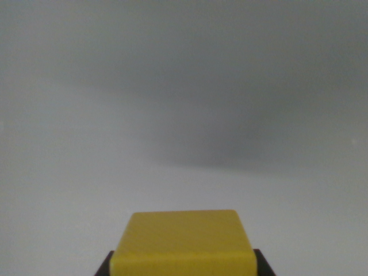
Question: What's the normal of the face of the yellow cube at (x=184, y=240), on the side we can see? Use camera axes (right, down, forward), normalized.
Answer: (-0.02, -0.99, -0.17)

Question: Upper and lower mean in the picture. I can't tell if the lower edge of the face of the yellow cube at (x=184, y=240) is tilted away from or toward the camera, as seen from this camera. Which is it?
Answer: toward the camera

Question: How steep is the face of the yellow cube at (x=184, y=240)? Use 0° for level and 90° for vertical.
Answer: 86°

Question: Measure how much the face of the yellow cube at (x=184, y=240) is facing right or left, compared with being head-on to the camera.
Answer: 2° left

